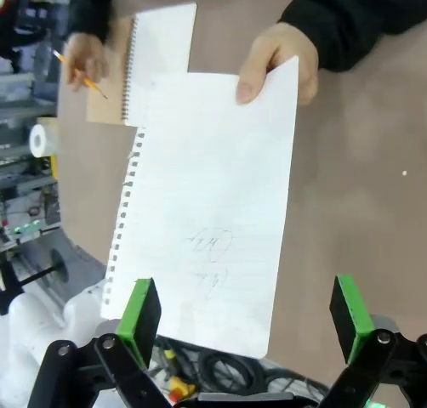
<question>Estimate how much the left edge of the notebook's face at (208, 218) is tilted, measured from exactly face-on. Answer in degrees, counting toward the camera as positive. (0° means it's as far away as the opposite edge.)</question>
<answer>-22</answer>
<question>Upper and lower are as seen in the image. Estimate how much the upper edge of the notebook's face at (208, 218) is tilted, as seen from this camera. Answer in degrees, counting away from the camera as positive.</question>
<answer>19</answer>
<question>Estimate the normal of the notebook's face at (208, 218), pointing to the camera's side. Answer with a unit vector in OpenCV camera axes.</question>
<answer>(-0.35, -0.34, -0.87)</answer>
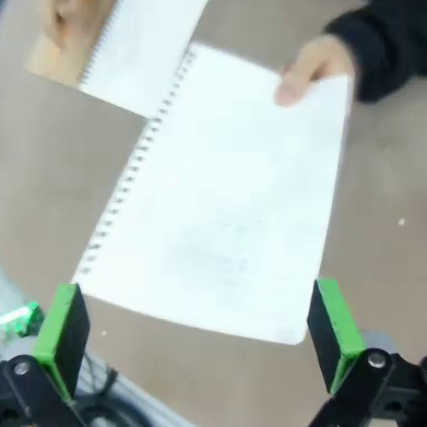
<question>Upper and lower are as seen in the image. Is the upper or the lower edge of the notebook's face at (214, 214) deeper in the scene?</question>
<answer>The upper edge</answer>
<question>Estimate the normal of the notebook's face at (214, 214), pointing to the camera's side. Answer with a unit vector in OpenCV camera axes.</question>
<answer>(0.07, -0.48, -0.88)</answer>
